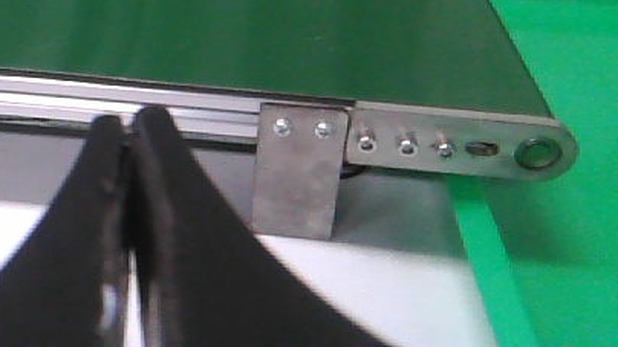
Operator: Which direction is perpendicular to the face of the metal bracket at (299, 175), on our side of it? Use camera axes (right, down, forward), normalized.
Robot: [0.04, 0.69, -0.73]
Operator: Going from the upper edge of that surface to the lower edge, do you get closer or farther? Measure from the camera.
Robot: Farther
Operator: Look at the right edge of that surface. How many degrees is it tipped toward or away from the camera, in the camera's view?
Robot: 3° away
